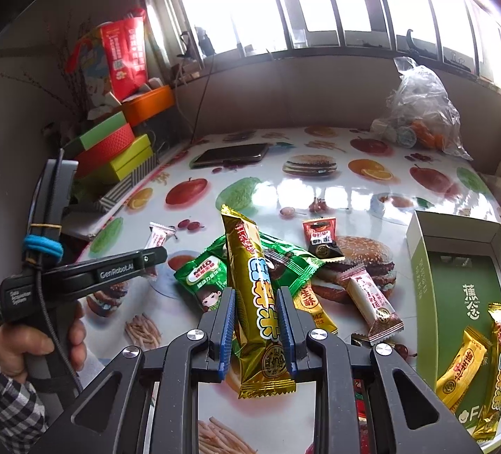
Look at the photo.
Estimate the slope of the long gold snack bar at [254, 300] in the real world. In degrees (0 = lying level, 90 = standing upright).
6 degrees
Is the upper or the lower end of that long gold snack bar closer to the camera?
Lower
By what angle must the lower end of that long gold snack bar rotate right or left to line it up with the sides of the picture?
Turn it left by 10 degrees
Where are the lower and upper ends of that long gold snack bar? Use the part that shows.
[271, 396] and [238, 202]
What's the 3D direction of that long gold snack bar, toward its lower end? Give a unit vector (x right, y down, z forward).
x=0.14, y=0.72, z=-0.68
